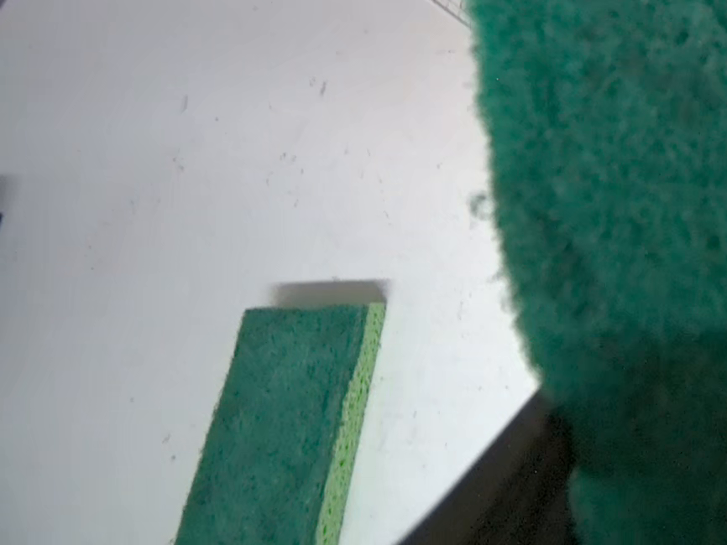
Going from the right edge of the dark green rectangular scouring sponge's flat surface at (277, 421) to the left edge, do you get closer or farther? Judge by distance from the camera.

Farther.

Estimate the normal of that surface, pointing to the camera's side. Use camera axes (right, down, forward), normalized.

[-0.59, -0.09, -0.80]

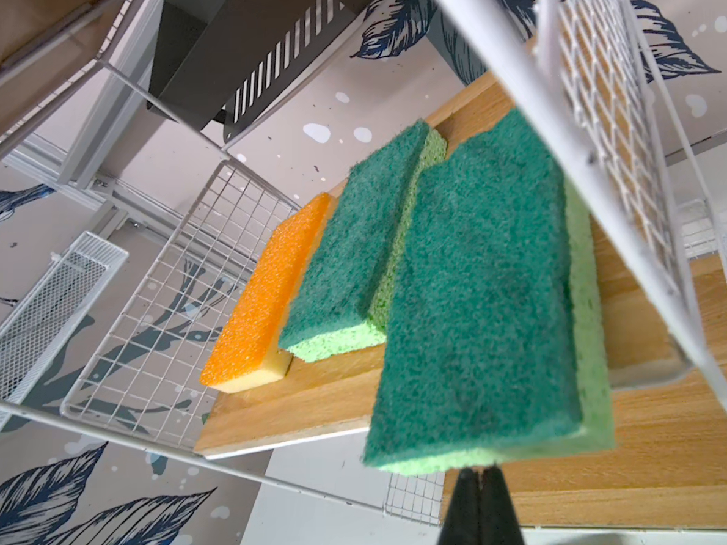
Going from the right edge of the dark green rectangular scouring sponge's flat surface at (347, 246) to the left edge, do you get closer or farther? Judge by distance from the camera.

Farther.

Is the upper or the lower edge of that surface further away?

The upper edge.

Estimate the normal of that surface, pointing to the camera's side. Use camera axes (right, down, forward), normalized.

[-0.76, -0.51, -0.40]

